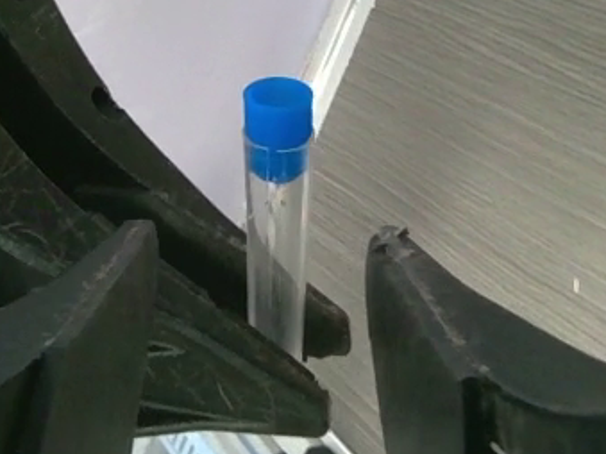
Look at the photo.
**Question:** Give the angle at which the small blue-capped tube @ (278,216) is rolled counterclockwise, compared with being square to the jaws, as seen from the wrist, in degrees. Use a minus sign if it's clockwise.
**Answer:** -1

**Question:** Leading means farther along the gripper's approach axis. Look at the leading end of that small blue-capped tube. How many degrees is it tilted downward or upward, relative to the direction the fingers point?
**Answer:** 75 degrees up

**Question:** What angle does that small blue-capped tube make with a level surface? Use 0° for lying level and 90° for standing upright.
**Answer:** 28 degrees

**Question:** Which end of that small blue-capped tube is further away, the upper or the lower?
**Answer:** Lower

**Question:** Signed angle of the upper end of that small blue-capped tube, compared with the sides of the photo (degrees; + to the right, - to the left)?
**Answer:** 2

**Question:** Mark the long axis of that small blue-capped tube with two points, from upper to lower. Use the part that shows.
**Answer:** (284,77) and (273,360)

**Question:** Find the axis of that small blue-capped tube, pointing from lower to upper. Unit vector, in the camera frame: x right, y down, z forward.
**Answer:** [0.05, -0.75, -0.66]

